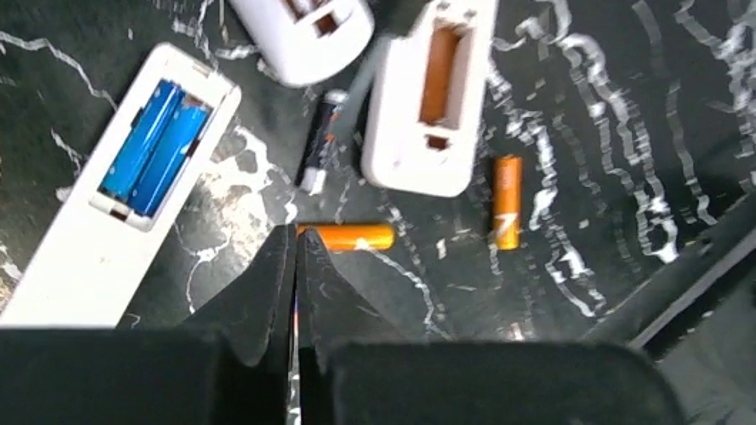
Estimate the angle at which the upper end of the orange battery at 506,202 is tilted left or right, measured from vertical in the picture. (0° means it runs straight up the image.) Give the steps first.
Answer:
Ends: upper 508,156; lower 505,249
Result: right by 2 degrees
